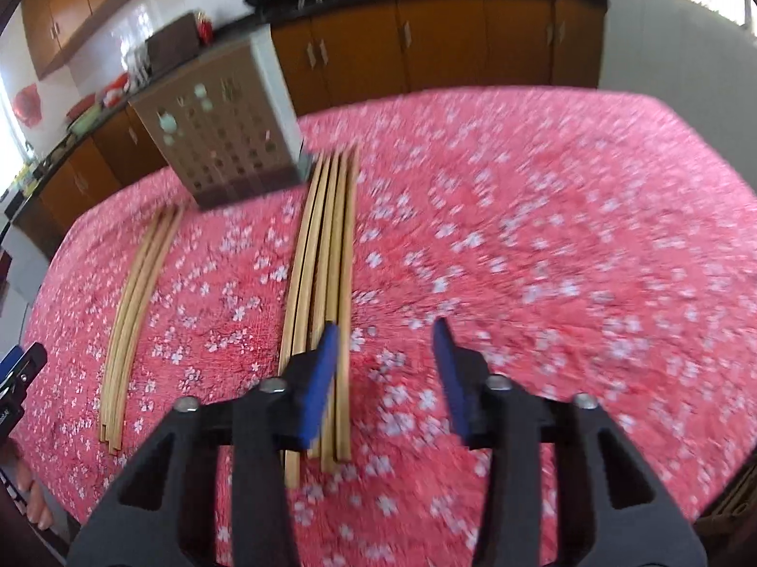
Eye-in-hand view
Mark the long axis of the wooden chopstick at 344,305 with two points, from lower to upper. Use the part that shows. 343,461 and 354,147
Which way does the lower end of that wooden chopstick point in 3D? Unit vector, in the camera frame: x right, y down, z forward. x=0.02, y=0.84, z=-0.55
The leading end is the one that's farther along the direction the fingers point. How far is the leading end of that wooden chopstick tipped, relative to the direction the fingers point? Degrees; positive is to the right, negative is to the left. -3
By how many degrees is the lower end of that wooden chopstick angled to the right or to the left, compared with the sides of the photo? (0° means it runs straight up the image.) 2° left.
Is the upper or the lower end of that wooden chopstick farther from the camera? Upper.
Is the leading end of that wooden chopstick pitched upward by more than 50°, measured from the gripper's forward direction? Nope.
